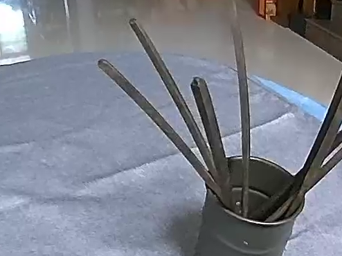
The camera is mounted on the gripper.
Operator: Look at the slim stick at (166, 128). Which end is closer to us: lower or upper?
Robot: The upper end.
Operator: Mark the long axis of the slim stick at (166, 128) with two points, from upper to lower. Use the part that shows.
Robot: (100, 59) and (227, 202)
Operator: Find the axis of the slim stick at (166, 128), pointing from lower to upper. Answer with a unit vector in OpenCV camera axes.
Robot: x=-0.61, y=-0.68, z=-0.42
